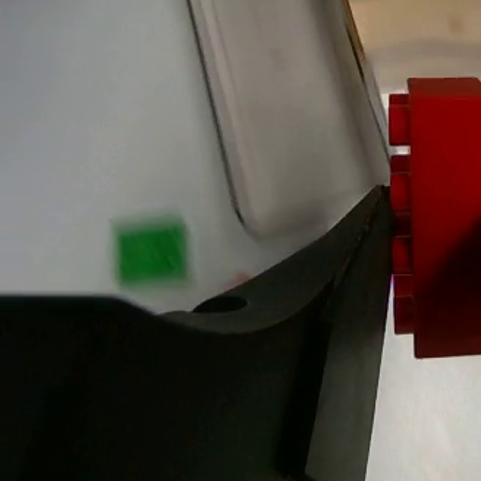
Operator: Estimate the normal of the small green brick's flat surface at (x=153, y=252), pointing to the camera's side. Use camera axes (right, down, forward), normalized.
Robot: (-0.17, -0.19, -0.97)
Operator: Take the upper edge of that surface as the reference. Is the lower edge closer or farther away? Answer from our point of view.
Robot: Closer
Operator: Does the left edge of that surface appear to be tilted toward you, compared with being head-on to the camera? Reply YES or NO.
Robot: NO
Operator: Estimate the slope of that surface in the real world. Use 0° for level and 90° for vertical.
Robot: 2 deg
